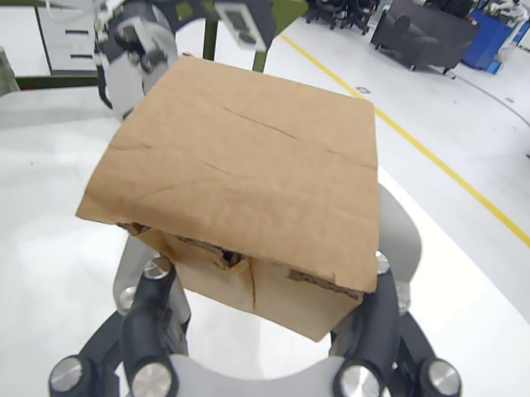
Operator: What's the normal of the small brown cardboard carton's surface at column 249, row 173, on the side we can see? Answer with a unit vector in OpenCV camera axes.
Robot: x=0.08, y=-0.54, z=-0.84
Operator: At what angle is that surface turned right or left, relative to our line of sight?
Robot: 3° right
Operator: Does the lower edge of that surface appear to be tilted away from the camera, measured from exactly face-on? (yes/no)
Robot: No
